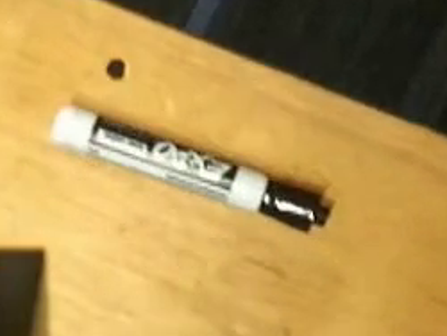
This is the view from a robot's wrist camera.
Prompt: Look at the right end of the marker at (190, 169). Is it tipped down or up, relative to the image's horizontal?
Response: down

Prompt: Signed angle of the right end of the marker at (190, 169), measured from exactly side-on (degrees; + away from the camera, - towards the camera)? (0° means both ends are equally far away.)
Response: -3

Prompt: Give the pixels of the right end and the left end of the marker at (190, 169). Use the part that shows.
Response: (328, 217) and (54, 121)

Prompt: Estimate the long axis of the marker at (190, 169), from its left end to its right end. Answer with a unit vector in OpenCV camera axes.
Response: (0.94, 0.33, -0.02)

